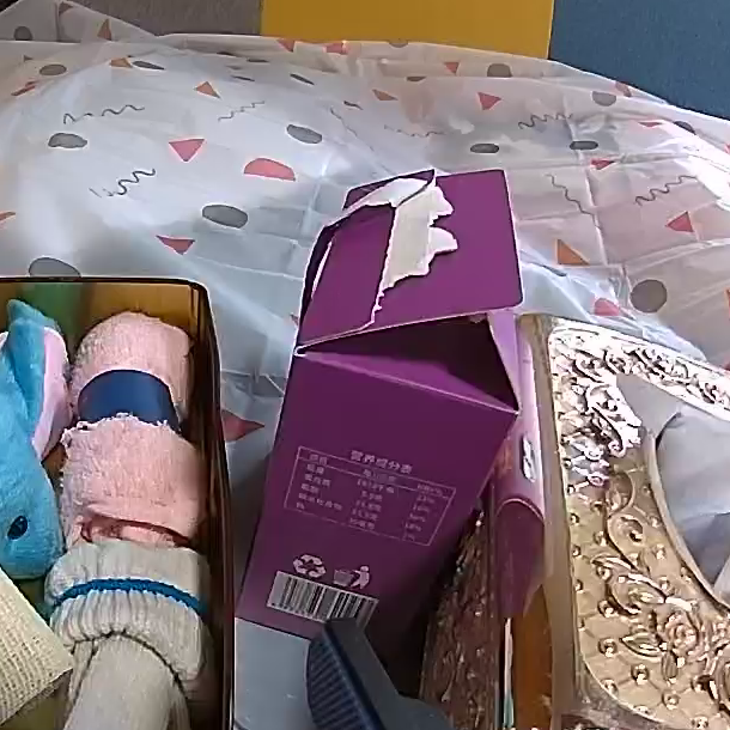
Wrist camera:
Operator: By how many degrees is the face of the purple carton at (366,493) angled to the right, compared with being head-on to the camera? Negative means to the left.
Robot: -8
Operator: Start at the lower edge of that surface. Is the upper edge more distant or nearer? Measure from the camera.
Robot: Nearer.
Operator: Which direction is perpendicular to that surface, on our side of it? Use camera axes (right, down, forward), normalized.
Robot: x=-0.09, y=0.56, z=-0.83
